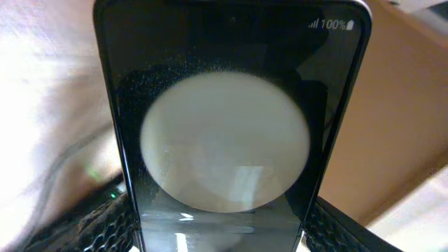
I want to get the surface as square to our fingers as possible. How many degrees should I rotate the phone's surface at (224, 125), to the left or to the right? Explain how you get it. Normal (right, down, forward): [-0.02, 0.43, -0.90]
Fingers: [0.00, -0.44, 0.90]
Result: turn it 1 degree to the right
